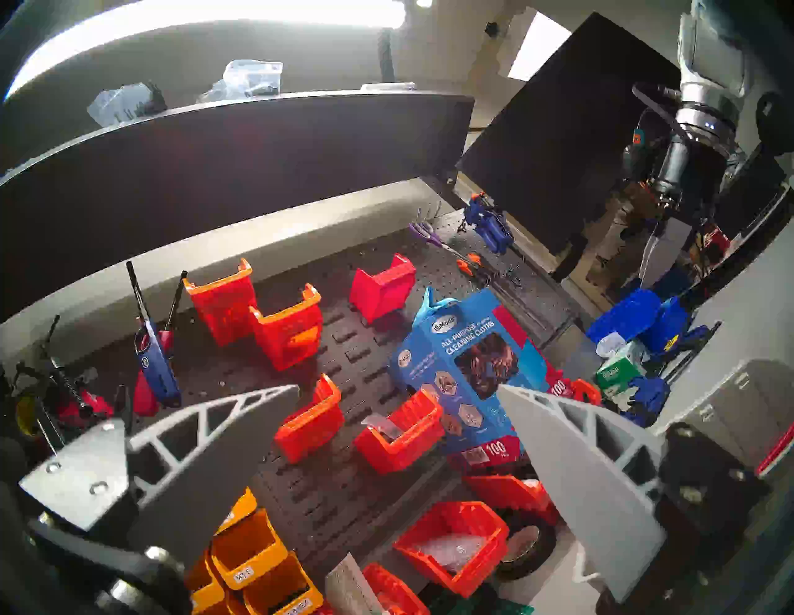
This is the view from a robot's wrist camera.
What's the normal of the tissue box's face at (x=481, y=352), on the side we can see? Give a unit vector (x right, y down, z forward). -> [0.33, -0.51, -0.79]
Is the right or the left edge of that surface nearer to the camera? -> left
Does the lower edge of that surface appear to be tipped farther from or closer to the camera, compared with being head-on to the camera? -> closer
